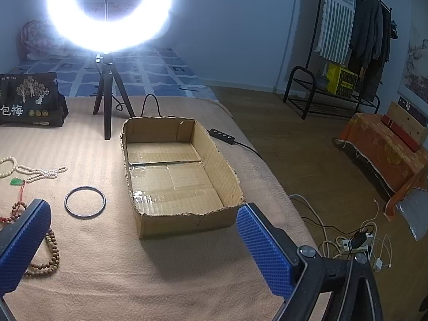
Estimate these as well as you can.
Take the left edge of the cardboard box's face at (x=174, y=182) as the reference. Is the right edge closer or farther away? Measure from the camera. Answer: Farther away
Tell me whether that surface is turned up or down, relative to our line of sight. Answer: Up
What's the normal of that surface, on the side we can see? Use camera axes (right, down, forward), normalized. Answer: (0.24, -0.77, -0.59)
